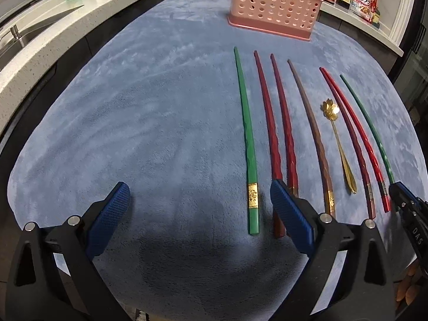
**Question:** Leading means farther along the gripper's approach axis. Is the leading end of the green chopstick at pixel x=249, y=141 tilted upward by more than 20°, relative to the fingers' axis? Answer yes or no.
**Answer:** yes

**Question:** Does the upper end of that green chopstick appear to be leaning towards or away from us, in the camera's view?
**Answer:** away

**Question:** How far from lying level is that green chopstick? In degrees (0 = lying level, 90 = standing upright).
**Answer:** 1°

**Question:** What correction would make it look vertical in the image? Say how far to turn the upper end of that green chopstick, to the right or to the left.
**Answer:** turn it right by 6°

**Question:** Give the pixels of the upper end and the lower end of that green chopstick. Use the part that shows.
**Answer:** x=235, y=47 and x=253, y=235

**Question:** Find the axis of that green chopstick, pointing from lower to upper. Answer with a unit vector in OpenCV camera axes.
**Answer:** [0.03, -0.90, 0.44]

